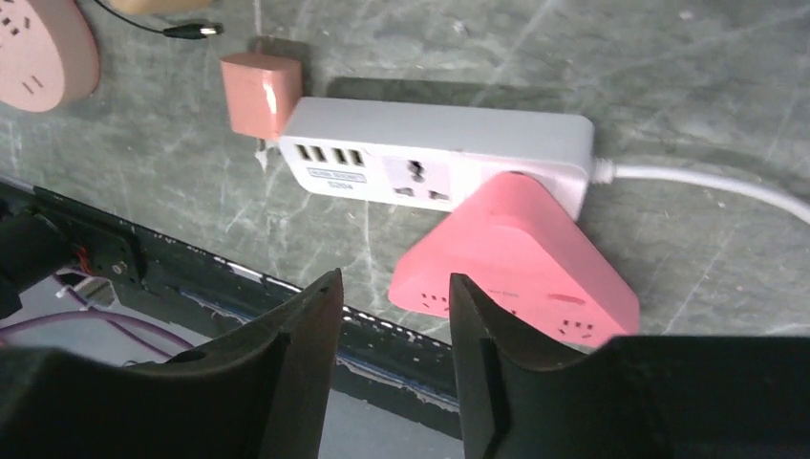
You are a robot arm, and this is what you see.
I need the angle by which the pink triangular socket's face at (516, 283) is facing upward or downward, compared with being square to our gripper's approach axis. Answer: Downward by 5 degrees
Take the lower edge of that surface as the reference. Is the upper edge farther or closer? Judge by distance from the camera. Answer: Closer
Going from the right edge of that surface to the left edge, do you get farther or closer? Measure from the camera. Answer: Farther
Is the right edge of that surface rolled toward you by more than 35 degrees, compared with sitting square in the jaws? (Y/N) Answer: N
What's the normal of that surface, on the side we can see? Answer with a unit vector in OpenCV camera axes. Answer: [-0.29, 0.79, -0.55]
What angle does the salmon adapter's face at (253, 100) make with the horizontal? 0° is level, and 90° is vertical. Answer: 1 degree
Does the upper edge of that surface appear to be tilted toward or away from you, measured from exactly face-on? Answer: Toward me
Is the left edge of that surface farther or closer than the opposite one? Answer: Farther
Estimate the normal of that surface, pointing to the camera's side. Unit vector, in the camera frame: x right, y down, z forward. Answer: [-0.33, 0.53, -0.78]
